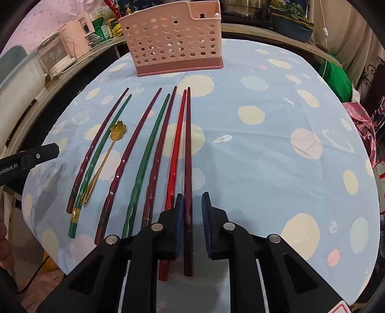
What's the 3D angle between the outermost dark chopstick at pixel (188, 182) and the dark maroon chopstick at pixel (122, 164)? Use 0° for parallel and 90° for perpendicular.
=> 10 deg
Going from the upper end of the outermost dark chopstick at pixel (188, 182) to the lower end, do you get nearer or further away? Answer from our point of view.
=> nearer
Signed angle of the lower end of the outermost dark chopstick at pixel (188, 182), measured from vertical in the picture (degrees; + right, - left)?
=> 0
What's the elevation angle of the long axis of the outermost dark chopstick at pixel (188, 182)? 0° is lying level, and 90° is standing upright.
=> 0 deg
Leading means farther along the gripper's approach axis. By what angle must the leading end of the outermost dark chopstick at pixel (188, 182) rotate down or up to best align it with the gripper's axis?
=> turn it down by 45 deg
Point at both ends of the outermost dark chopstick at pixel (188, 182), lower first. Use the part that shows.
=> (188, 276) and (189, 87)
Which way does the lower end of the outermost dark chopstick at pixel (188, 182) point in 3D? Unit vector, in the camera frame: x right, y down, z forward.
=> (0.01, 0.85, -0.53)
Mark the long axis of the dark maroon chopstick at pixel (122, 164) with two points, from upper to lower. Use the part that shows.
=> (161, 87) and (98, 245)
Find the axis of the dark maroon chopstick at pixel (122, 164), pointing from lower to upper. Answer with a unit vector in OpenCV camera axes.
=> (0.17, -0.84, 0.51)
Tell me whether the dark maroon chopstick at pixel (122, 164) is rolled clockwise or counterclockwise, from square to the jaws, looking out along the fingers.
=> clockwise
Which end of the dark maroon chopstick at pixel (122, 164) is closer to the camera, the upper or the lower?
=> lower
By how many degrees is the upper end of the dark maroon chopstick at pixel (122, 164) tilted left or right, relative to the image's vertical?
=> right by 22 deg
